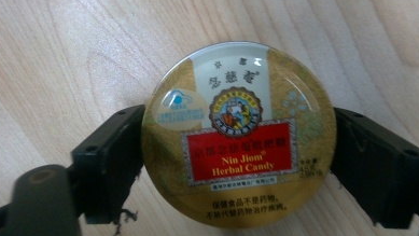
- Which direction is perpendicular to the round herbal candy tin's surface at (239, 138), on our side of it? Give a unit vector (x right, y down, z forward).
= (0.00, 0.26, -0.96)
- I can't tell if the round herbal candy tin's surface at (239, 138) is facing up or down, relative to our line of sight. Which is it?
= Down.
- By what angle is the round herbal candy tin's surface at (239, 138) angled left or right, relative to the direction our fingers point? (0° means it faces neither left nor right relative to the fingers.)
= 0 deg.
